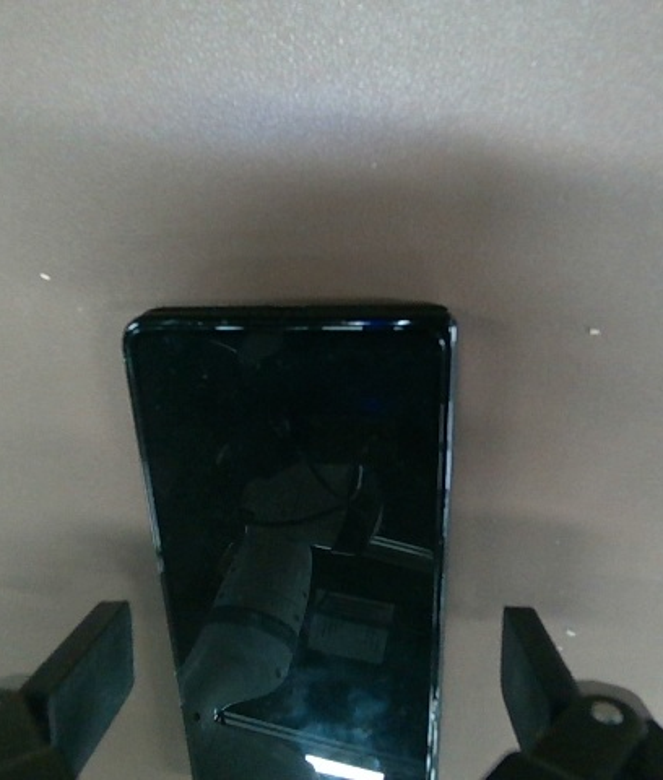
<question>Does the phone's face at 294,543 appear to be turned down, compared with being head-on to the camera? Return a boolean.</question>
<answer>true</answer>
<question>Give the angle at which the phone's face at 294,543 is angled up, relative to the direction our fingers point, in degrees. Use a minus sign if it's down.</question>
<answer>-14</answer>
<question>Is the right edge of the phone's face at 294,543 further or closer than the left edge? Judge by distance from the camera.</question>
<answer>closer</answer>
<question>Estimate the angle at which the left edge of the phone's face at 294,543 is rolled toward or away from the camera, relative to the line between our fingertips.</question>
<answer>away by 4°</answer>
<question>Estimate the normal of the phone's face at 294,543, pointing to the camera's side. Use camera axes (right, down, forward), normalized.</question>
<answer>(-0.10, 0.35, -0.93)</answer>
